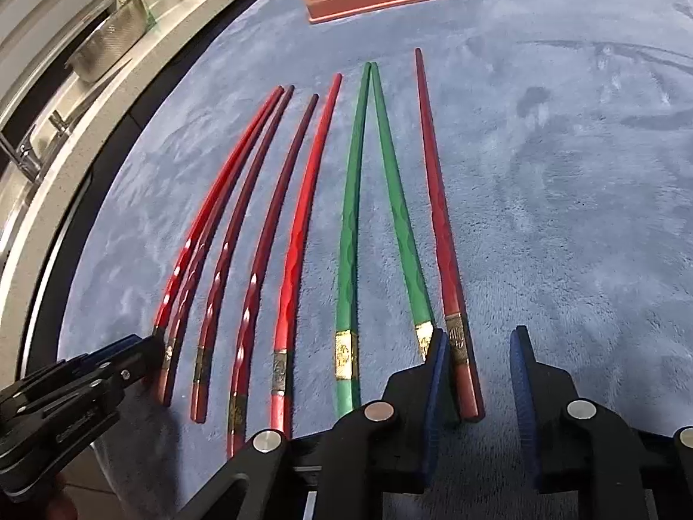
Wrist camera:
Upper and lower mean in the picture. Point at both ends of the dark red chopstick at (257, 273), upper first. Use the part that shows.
(315, 94) and (236, 458)
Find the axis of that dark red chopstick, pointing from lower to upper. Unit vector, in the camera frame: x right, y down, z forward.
[0.13, -0.89, 0.45]
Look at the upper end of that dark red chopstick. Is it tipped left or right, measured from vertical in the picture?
right
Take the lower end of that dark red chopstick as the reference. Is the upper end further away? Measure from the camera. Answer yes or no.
yes
